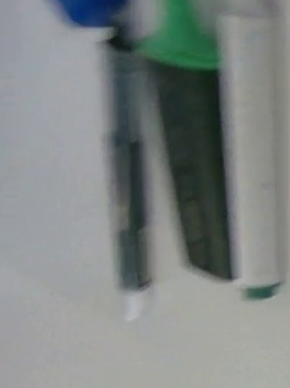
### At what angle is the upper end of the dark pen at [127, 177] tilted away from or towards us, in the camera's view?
towards by 30 deg

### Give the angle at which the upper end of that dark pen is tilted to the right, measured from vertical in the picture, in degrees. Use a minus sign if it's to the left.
-3

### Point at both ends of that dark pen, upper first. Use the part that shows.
[119, 24] and [134, 319]

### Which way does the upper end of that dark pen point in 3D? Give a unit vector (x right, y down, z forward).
[0.02, -0.87, -0.50]

